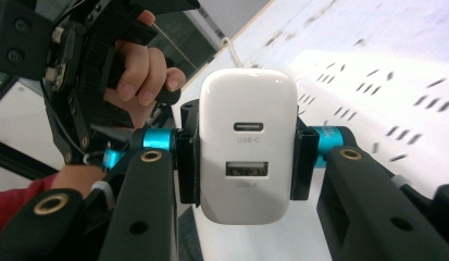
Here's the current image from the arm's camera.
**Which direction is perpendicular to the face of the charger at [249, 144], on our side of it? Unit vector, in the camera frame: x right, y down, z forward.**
x=0.04, y=0.23, z=-0.97

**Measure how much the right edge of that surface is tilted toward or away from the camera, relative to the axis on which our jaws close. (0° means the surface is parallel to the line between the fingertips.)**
away from the camera by 1 deg

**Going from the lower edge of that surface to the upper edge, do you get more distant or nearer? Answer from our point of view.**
nearer

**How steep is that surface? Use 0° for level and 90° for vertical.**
70 deg

